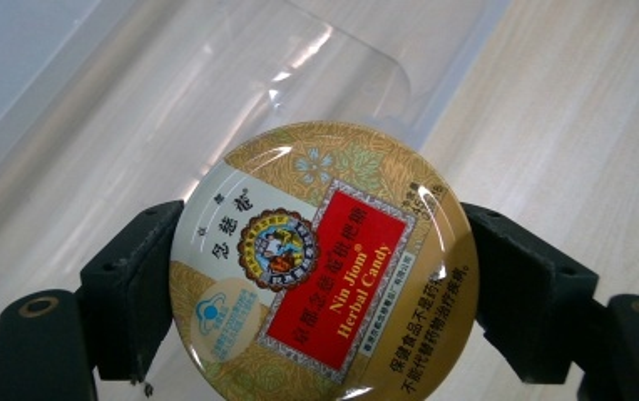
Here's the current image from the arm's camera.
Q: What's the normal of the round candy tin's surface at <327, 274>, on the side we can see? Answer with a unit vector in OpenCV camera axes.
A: [0.08, -0.05, -1.00]
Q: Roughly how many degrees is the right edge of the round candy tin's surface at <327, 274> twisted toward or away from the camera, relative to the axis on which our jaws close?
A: Toward by 1 degree
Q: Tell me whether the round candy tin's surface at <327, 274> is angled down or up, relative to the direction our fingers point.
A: Up
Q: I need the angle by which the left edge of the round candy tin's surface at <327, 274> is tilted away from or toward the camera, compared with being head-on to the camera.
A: Toward by 6 degrees
